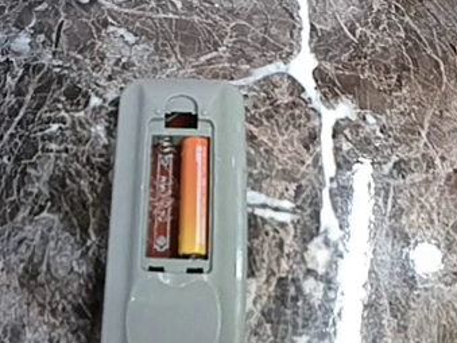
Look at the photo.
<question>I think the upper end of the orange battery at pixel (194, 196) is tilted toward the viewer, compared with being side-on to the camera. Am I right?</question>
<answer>No.</answer>
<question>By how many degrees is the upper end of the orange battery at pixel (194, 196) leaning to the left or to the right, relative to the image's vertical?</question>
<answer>Right by 2 deg.</answer>
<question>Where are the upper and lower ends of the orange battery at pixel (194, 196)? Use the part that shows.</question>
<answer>(196, 137) and (192, 256)</answer>
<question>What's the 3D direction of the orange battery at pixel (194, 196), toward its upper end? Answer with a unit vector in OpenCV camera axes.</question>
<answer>x=0.00, y=-0.93, z=0.37</answer>
